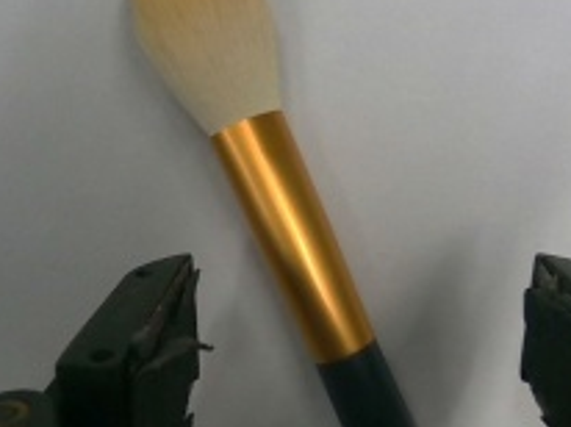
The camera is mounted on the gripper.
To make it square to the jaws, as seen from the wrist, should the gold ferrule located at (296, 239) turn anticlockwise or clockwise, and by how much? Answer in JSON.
{"turn": "clockwise", "degrees": 25}

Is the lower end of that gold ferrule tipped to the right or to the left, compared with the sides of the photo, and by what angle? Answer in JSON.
{"direction": "right", "degrees": 24}

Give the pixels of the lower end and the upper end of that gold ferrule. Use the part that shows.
(348, 355) and (242, 120)

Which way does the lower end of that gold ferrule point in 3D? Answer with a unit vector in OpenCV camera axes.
(0.41, 0.91, -0.01)

